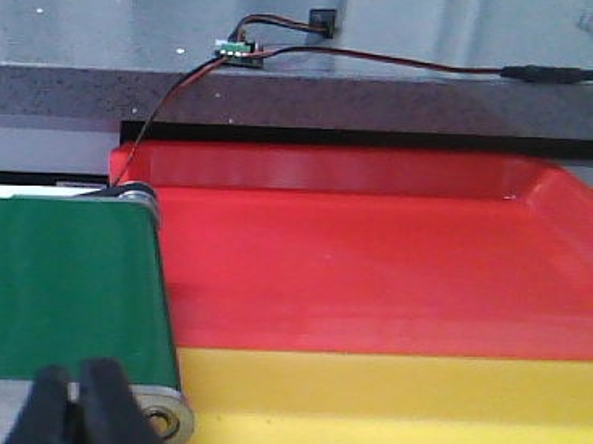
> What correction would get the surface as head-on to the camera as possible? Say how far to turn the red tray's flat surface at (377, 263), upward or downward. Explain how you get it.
Normal (right, down, forward): x=0.16, y=-0.88, z=-0.45
Result: Turn it 61 degrees down
